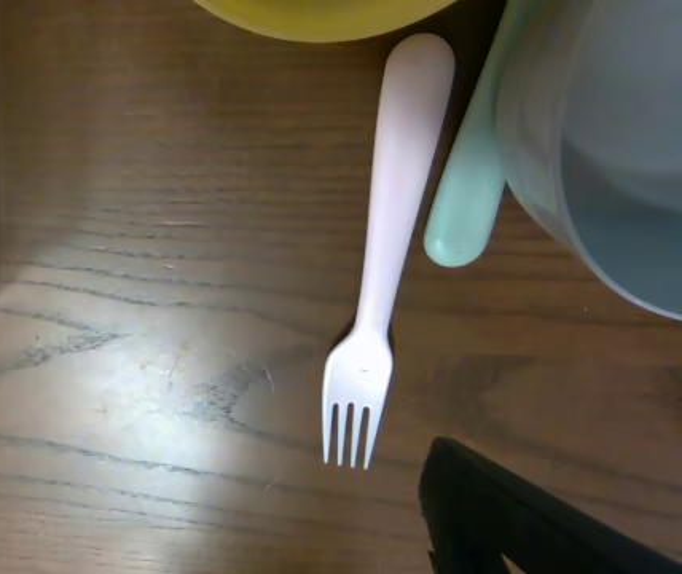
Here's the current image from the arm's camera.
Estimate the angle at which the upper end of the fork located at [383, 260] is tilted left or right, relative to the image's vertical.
11° right
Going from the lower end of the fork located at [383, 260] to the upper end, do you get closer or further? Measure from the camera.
closer
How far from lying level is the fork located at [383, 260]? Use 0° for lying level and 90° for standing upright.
2°
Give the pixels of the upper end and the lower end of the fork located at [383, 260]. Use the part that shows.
[426, 34] and [341, 467]
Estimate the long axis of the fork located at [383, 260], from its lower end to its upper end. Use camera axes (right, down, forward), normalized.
(0.15, -0.94, -0.31)
